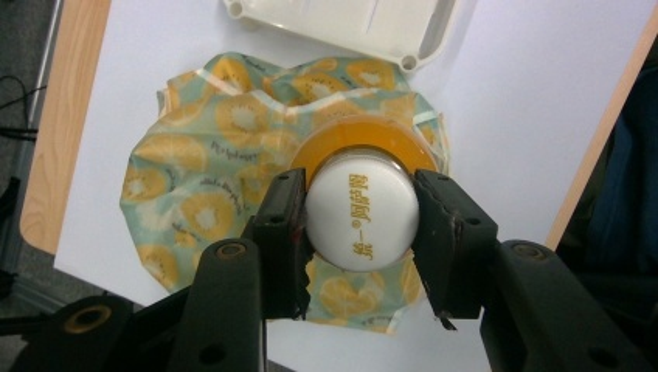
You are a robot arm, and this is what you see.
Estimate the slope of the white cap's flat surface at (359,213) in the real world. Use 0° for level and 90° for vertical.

7°

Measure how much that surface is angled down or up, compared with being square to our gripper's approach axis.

Up by 6°

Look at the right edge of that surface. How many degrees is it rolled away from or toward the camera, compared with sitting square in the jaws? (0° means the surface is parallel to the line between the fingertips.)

Toward by 5°

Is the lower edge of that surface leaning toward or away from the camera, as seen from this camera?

Away

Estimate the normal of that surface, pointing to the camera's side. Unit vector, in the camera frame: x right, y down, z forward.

[-0.09, 0.20, -0.98]

